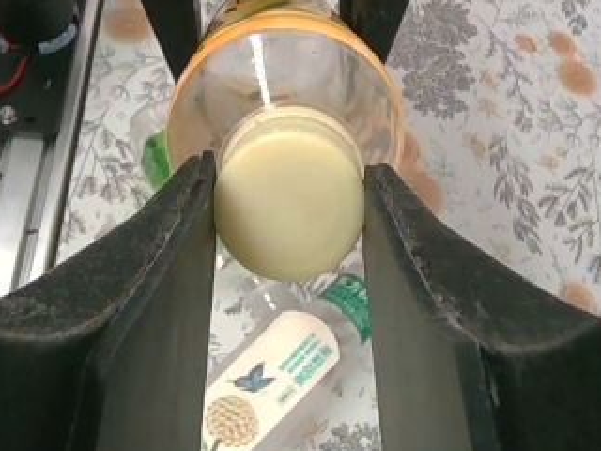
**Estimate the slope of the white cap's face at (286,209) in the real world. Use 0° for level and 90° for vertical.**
49 deg

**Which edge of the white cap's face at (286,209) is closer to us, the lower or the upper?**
upper

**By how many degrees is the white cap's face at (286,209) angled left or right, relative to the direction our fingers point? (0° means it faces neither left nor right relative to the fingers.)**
right by 1 deg

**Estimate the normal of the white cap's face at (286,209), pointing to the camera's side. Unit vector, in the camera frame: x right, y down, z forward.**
x=0.01, y=0.38, z=-0.93

